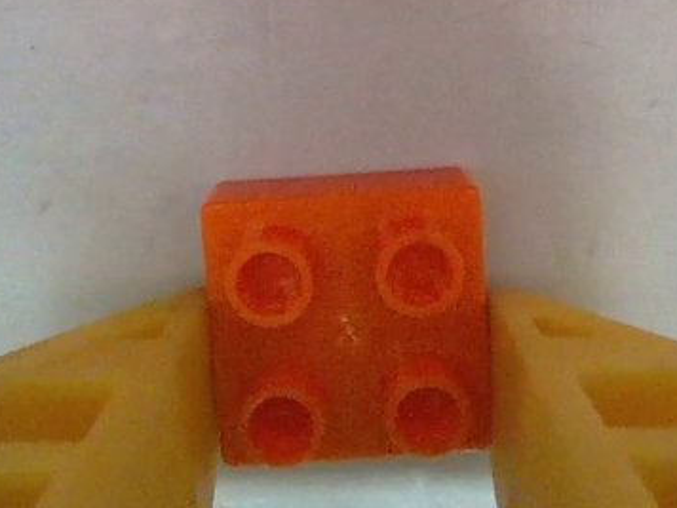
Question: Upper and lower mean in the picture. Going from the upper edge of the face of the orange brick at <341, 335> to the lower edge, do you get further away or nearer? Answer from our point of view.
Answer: Further away

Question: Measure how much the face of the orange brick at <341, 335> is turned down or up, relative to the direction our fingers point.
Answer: Up by 24 degrees

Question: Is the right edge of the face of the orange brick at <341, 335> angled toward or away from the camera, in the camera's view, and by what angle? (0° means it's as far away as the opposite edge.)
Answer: 0 degrees

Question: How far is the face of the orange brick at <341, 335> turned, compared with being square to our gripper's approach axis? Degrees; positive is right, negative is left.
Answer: 1

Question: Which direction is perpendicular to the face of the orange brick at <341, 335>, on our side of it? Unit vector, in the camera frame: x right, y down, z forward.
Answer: [0.00, 0.29, -0.96]

